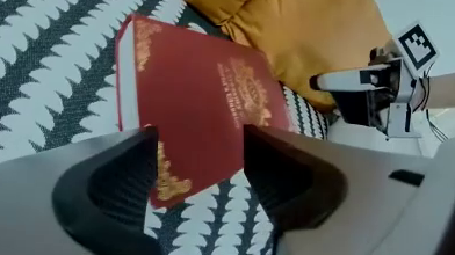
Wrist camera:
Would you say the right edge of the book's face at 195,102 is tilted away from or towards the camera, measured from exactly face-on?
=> Away
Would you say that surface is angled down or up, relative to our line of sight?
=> Up
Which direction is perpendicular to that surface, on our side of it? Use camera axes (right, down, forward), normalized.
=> x=0.73, y=-0.19, z=-0.66
